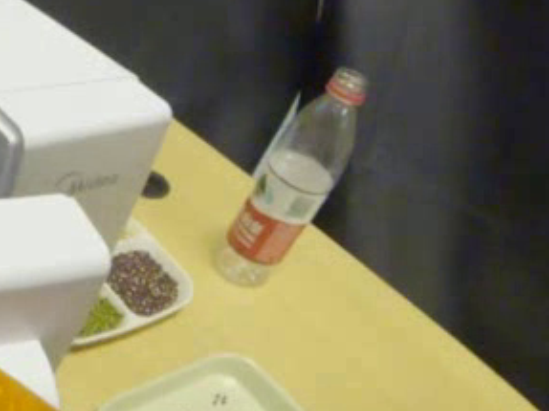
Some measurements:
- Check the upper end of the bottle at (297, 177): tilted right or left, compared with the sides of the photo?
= right
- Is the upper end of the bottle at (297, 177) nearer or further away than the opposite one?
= nearer
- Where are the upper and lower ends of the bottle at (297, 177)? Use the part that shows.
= (351, 69) and (231, 281)
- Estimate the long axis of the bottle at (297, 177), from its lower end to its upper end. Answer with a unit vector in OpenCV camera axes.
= (0.43, -0.80, -0.41)
